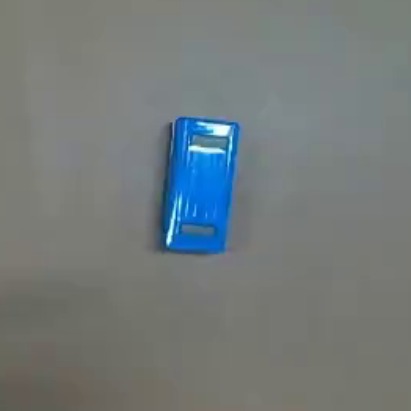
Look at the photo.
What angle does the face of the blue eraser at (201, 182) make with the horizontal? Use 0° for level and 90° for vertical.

3°

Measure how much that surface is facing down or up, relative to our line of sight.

0°

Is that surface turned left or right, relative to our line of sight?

Right

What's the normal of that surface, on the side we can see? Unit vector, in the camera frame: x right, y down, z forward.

(0.21, 0.03, -0.98)

